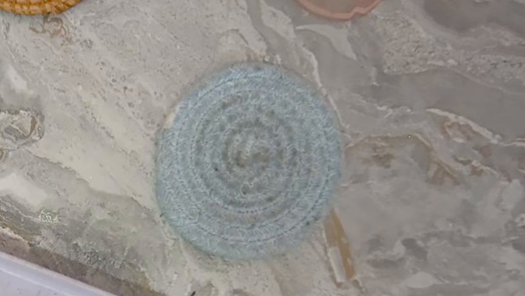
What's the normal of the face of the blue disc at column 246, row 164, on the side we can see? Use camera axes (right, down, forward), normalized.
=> x=0.39, y=-0.31, z=-0.87
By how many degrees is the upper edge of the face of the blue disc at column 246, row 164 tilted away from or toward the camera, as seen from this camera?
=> away by 17°
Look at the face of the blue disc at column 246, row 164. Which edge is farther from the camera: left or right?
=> right
